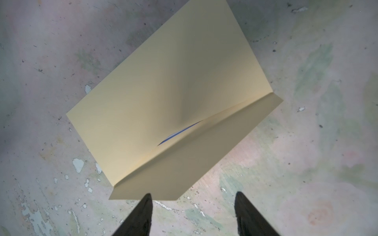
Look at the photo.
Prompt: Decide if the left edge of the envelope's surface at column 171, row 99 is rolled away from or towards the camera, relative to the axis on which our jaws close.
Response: away

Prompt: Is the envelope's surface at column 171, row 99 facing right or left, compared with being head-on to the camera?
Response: left

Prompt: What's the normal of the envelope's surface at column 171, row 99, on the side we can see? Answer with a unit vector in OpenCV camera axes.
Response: [-0.20, 0.13, -0.97]

